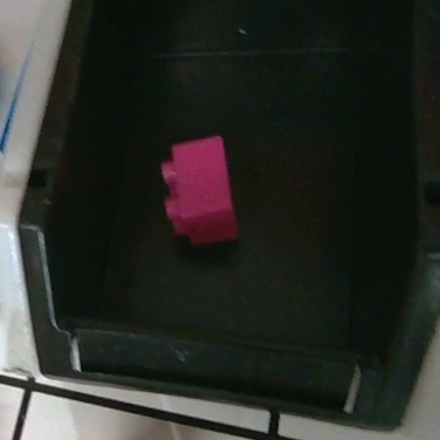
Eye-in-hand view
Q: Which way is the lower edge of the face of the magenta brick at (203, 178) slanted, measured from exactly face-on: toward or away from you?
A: Toward.
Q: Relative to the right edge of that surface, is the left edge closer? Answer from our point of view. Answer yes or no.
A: No.
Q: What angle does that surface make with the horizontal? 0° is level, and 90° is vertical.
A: 4°.
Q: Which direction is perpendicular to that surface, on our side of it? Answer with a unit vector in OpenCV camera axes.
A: (-0.11, -0.38, -0.92)
